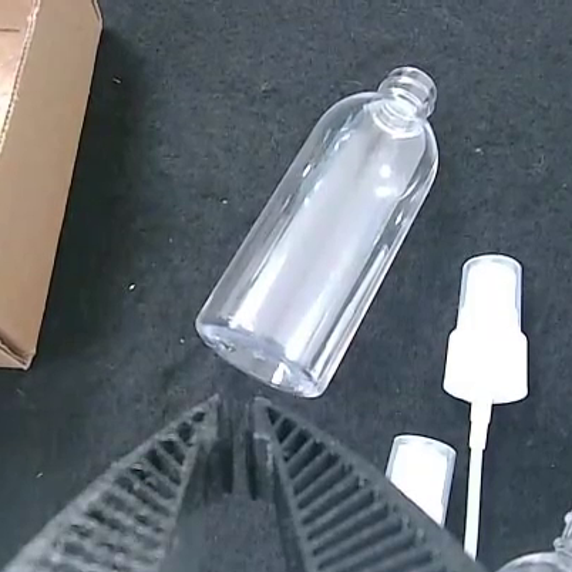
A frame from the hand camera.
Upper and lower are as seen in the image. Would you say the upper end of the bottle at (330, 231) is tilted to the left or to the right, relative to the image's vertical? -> right
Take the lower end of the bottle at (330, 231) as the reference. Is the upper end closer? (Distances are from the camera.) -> no
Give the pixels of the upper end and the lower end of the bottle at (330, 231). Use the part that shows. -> (421, 71) and (249, 374)
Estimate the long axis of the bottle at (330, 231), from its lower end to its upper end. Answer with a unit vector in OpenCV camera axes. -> [0.46, -0.80, 0.40]
